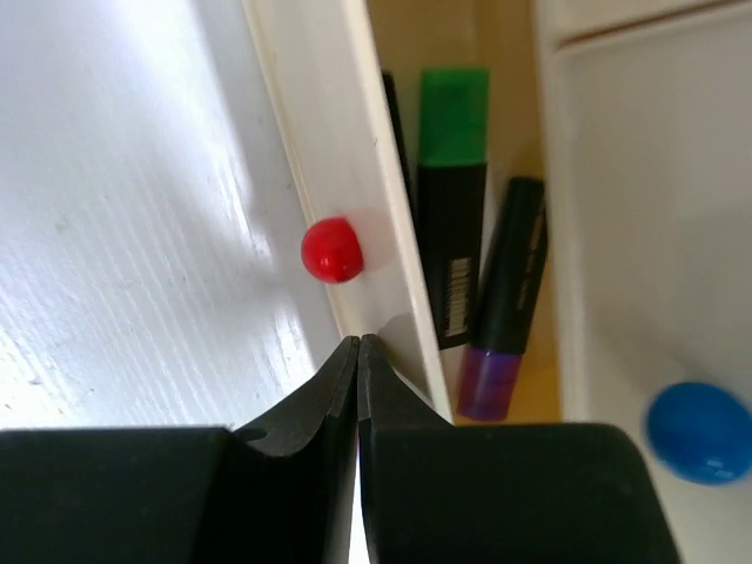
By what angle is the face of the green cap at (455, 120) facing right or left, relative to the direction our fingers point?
right by 9 degrees
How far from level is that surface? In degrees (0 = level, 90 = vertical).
18 degrees
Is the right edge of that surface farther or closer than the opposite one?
farther
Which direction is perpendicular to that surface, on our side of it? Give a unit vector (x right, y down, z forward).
(0.13, 0.36, -0.92)
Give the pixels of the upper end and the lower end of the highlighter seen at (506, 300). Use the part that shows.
(532, 178) and (480, 420)
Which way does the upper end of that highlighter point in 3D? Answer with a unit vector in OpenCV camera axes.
(0.14, -0.96, -0.22)
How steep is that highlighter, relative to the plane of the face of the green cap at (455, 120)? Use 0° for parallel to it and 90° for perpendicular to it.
7 degrees
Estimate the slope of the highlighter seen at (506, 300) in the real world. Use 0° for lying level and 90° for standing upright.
0 degrees
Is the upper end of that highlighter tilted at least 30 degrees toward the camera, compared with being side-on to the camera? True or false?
false
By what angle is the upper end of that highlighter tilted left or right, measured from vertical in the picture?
right by 12 degrees
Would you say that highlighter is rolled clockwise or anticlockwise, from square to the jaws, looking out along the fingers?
clockwise
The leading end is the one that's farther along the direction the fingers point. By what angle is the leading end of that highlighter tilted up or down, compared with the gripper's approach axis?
up by 53 degrees
